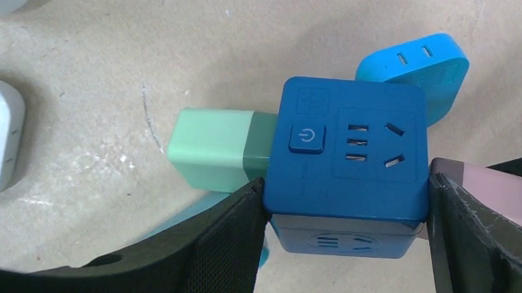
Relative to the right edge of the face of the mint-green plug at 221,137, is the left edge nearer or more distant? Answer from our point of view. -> More distant
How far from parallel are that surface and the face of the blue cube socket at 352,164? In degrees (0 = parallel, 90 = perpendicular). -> 5°
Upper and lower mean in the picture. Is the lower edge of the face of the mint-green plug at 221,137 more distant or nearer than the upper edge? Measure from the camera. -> Nearer
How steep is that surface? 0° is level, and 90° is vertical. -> 38°
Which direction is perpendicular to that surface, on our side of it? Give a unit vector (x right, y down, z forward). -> [-0.22, -0.38, -0.90]
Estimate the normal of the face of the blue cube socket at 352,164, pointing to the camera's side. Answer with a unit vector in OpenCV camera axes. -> [-0.15, -0.43, -0.89]
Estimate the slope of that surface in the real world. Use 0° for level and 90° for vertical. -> 39°
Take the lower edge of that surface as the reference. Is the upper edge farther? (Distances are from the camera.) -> Yes
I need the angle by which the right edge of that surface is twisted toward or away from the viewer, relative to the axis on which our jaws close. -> Away by 5°
